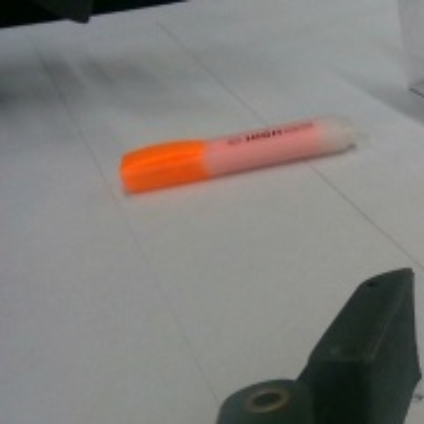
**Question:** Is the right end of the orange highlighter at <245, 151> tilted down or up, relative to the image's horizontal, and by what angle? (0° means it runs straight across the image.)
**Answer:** 11° up

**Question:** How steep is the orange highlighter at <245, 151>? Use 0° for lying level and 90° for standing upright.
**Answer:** 0°

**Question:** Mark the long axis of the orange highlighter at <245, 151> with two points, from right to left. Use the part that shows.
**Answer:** <352, 131> and <120, 175>

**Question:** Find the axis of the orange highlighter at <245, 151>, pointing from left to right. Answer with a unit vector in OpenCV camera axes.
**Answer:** [0.95, -0.26, -0.19]

